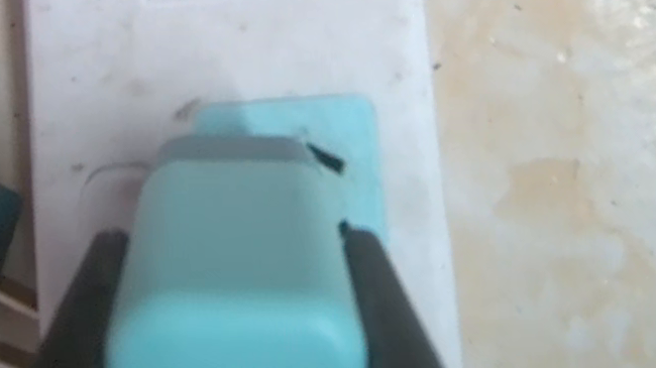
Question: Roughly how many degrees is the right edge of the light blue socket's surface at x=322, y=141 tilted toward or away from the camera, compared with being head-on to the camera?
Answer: Away from the camera by 2°

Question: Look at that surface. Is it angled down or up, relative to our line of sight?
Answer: Down

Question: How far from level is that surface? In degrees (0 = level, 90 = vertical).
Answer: 1°

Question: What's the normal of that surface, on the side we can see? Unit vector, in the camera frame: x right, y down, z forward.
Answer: [0.04, 0.30, -0.95]

